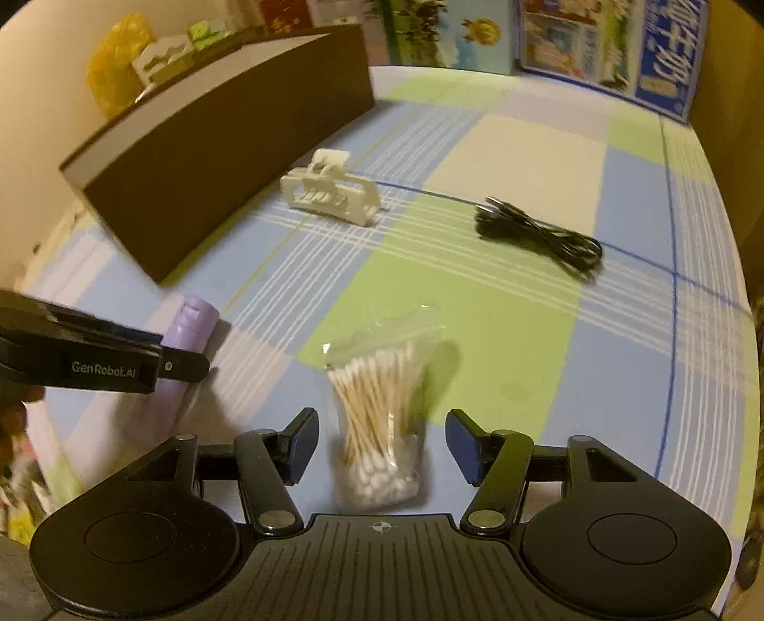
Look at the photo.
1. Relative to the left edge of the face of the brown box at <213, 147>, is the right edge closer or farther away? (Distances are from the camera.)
Farther away
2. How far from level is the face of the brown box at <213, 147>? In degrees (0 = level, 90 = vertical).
89 degrees
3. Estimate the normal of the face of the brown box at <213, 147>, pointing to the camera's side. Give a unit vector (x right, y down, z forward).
[0.81, 0.42, -0.42]
